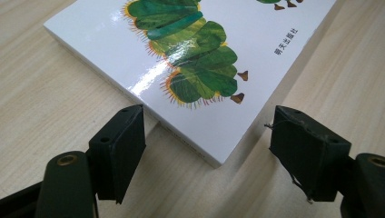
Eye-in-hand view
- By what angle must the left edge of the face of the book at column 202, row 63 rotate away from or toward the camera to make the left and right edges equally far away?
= Turn it away from the camera by 7 degrees.
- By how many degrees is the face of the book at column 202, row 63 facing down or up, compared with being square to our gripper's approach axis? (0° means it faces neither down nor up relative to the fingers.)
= Up by 39 degrees.
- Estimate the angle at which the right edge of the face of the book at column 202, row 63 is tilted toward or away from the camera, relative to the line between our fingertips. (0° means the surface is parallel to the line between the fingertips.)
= Away by 4 degrees.
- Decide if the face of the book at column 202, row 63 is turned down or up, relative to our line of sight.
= Up.
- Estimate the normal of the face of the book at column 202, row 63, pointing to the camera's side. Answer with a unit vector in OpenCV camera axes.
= x=0.06, y=-0.36, z=-0.93
